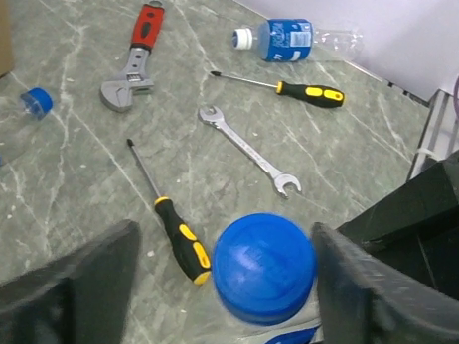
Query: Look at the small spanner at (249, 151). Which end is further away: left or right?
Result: left
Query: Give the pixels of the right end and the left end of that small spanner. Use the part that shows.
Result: (297, 195) and (202, 107)
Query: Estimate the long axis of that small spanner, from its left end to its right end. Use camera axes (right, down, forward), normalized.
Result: x=0.69, y=0.66, z=-0.29
